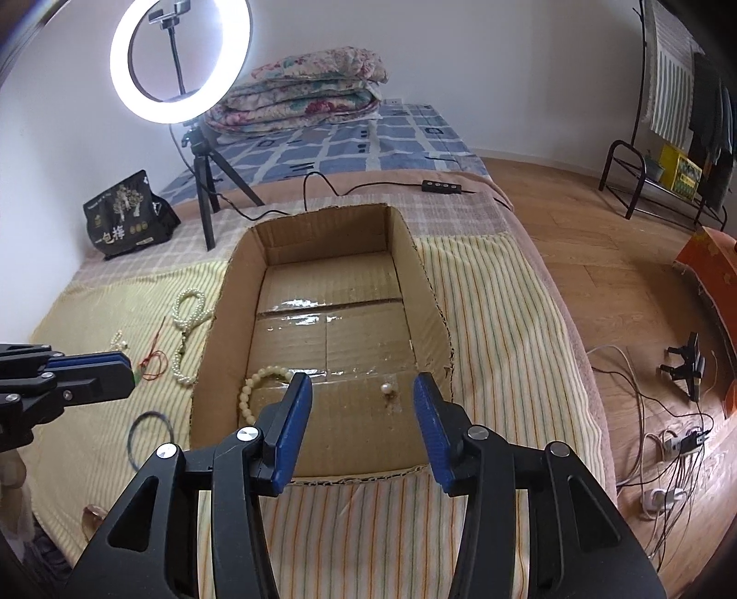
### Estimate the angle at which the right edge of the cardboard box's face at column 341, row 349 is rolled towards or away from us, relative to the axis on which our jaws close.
towards by 6°

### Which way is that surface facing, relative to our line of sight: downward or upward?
up

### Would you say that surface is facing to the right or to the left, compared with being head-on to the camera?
left

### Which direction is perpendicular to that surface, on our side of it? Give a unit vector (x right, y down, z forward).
[-0.08, -0.66, -0.74]

